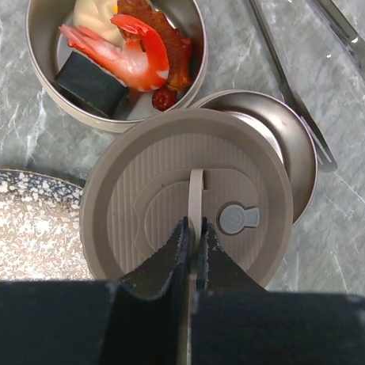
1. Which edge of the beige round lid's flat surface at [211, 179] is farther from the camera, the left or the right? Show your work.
Normal (right, down, forward): (0.19, -0.04, -0.98)
Result: right
